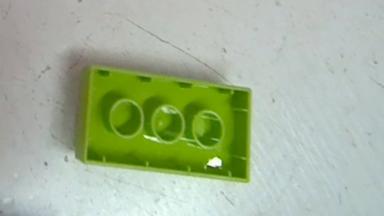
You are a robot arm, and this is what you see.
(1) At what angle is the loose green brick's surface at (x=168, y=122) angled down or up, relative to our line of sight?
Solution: 9° down
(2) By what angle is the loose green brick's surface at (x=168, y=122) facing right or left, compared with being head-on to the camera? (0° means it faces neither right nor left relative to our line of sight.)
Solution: 28° right
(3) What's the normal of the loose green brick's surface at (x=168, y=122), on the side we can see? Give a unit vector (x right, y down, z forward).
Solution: (0.50, 0.10, -0.86)
